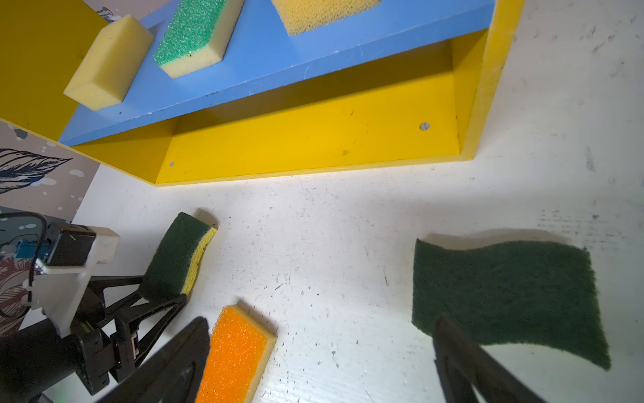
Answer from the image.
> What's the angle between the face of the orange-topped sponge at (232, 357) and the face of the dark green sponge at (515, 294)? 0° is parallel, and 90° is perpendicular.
1 deg
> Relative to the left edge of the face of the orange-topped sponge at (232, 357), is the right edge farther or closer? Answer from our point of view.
closer
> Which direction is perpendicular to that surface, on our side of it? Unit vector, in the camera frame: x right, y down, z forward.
(-0.38, -0.36, -0.85)
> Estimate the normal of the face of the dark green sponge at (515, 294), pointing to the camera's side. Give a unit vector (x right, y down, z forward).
(-0.40, -0.34, -0.85)
